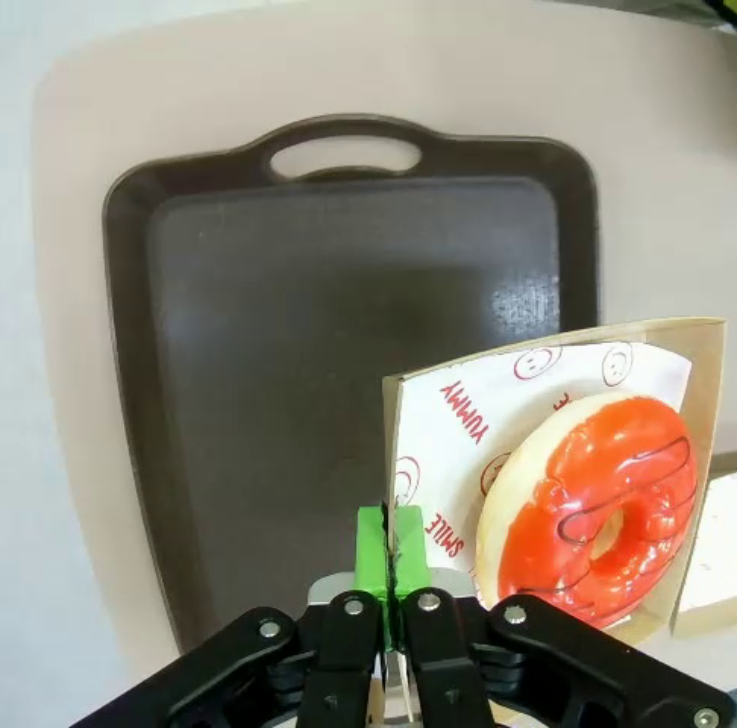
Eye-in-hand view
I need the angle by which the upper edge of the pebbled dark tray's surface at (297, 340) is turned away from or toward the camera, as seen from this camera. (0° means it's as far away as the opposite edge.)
8 degrees toward
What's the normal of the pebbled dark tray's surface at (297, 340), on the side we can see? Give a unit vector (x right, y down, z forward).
[0.01, 0.18, -0.98]
